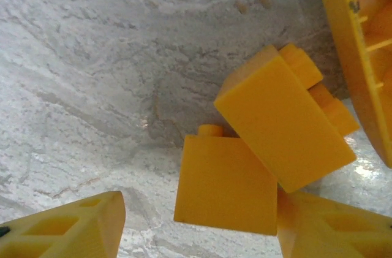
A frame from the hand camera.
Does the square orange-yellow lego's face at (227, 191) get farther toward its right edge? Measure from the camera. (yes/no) no
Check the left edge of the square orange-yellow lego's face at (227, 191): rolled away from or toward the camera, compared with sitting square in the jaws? away from the camera
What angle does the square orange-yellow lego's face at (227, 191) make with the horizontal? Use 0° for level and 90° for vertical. 34°
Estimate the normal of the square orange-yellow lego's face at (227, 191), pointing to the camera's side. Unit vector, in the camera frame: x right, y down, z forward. [-0.27, -0.16, -0.95]
